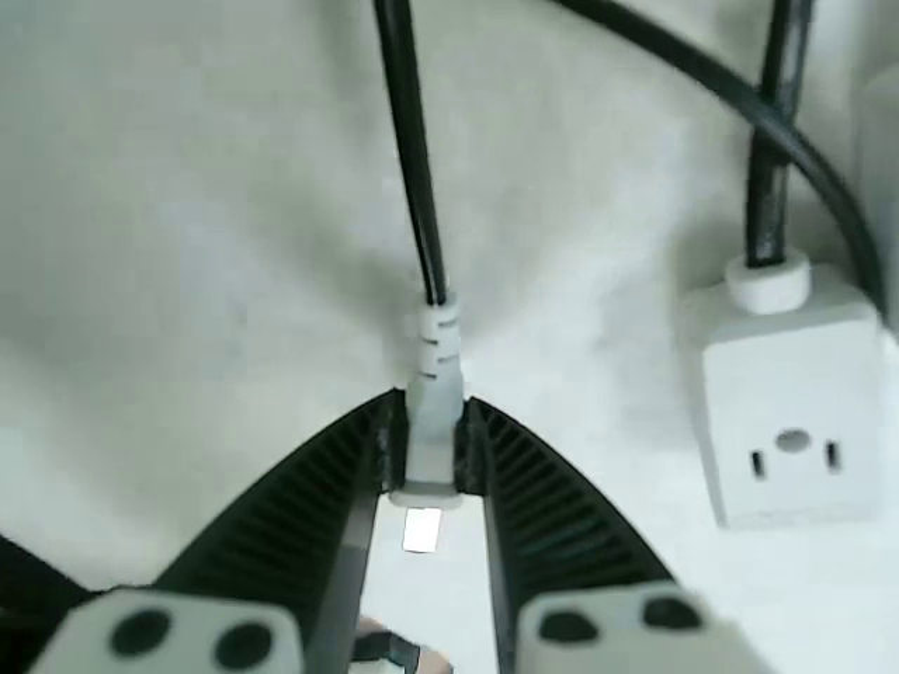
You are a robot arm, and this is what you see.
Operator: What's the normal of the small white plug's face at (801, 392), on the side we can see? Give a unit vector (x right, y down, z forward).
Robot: x=-0.16, y=0.51, z=-0.84
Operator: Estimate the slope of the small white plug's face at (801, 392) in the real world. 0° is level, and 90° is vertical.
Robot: 7 deg
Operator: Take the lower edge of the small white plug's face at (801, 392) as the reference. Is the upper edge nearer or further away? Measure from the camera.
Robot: nearer
